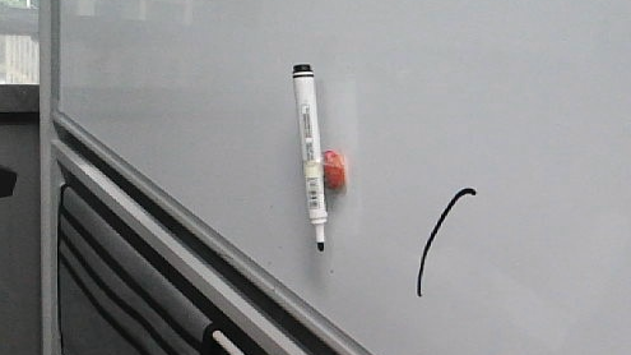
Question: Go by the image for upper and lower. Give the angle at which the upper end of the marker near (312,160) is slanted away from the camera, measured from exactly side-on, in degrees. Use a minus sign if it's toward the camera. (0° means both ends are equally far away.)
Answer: -1

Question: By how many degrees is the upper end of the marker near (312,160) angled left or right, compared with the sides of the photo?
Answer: left by 5 degrees

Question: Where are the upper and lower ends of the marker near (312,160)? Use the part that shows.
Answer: (303,64) and (320,251)

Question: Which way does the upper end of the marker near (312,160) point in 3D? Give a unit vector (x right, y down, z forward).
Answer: x=-0.08, y=-1.00, z=-0.05

